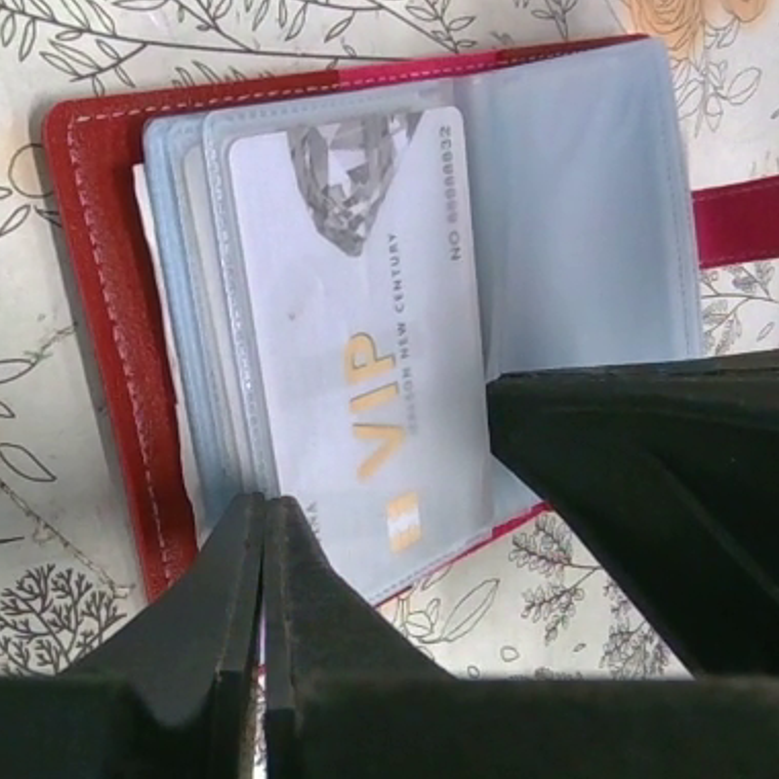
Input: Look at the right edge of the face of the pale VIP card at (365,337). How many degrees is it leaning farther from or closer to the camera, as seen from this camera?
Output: farther by 43°
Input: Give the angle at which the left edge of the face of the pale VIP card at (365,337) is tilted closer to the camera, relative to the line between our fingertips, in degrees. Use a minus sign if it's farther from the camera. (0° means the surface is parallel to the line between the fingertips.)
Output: 38
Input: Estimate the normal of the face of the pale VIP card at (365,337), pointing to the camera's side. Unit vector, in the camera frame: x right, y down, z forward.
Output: x=0.70, y=0.13, z=-0.70
